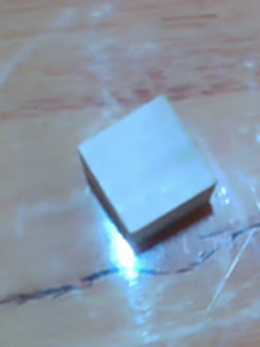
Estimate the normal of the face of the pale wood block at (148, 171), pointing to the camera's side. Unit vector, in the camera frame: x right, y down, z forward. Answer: [-0.05, -0.19, -0.98]
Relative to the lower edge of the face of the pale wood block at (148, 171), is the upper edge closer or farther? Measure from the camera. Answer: farther
